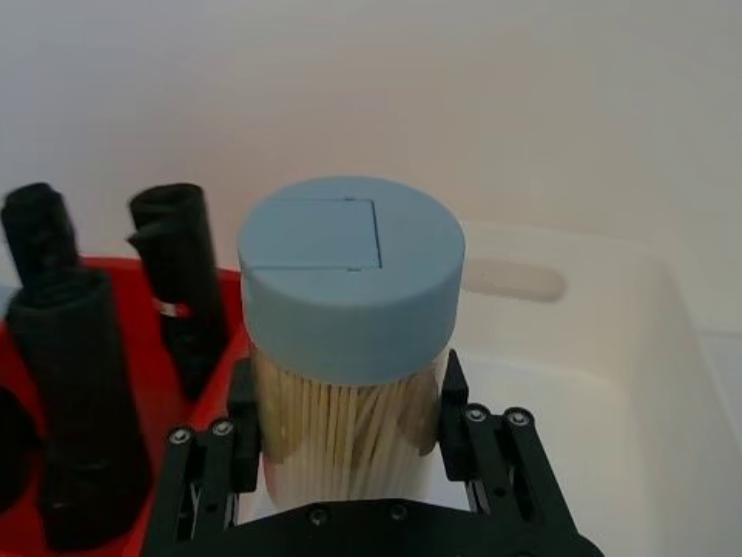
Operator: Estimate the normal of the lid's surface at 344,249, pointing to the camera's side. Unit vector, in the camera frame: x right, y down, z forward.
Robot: (0.05, -0.76, -0.64)
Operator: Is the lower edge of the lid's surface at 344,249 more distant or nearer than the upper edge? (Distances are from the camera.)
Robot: Nearer.
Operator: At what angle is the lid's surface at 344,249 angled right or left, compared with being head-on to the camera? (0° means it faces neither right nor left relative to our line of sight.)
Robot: 3 degrees right.
